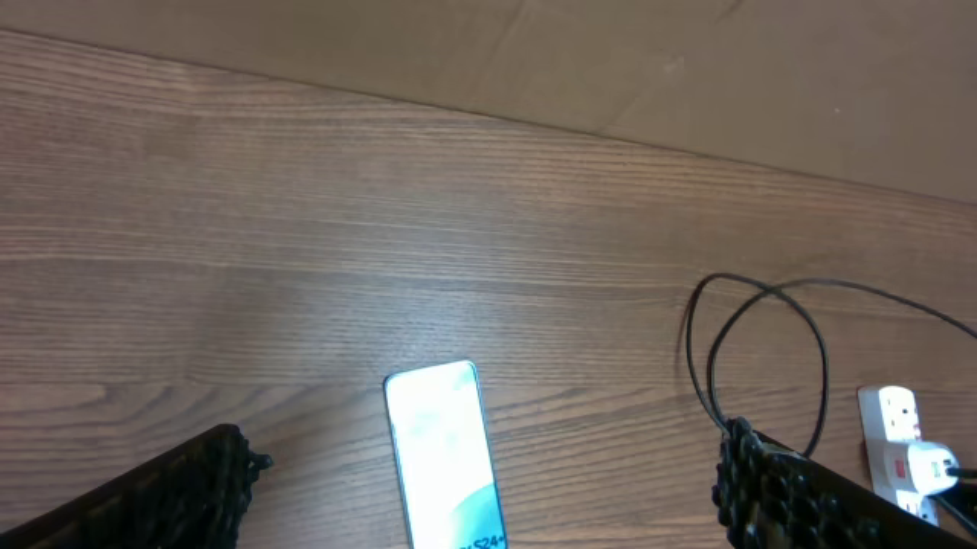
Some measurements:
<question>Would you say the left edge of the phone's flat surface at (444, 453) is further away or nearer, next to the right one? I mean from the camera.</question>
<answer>Nearer</answer>
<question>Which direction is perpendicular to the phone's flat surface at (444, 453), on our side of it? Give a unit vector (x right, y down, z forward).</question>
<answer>(0.30, -0.19, -0.93)</answer>
